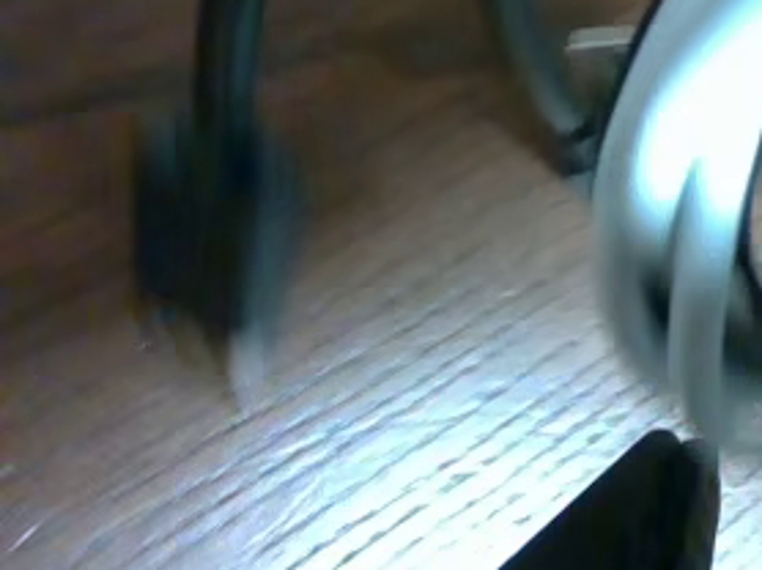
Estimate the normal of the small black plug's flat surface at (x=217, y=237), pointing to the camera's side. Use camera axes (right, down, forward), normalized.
[0.13, 0.12, -0.98]
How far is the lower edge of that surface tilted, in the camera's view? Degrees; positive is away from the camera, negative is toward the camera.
4
